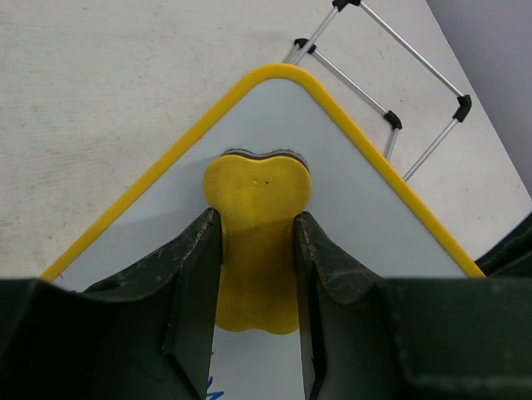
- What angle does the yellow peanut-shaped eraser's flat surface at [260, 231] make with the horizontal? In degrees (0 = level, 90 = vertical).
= 44 degrees
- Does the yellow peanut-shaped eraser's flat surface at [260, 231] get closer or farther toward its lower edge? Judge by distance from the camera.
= farther
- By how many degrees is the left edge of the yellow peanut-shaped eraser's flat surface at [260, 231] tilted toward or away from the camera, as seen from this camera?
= away by 3 degrees
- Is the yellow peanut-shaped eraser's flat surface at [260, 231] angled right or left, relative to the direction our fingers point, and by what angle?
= 0 degrees
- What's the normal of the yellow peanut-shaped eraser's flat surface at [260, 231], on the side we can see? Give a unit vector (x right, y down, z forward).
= (-0.03, 0.23, -0.97)
